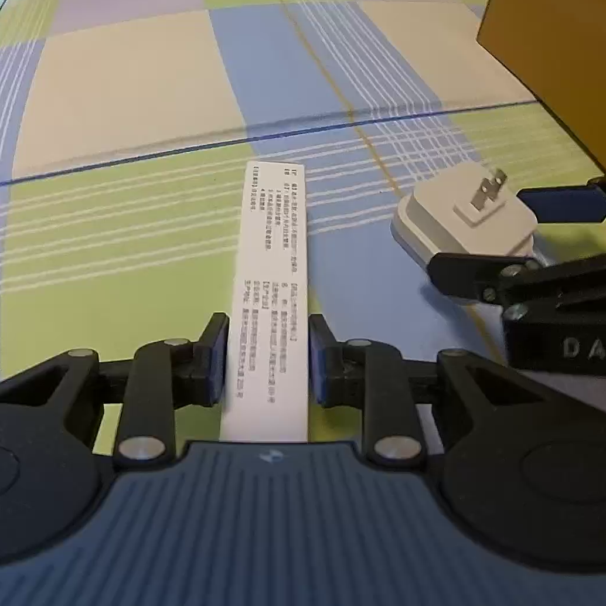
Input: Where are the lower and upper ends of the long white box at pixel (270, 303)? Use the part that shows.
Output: (263, 443) and (277, 162)
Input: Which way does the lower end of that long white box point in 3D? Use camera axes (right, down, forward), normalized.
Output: [0.00, 0.87, -0.49]
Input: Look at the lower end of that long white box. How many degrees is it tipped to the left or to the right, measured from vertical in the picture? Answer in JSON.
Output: {"direction": "left", "degrees": 3}
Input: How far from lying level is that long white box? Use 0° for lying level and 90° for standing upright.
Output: 3°.
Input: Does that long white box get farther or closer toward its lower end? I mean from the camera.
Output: Closer.
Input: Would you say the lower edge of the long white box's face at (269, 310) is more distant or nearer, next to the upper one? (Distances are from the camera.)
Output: Nearer.
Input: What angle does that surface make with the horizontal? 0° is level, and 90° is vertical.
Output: 4°.
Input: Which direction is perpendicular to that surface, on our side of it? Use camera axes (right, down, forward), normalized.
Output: [0.10, -0.49, -0.86]
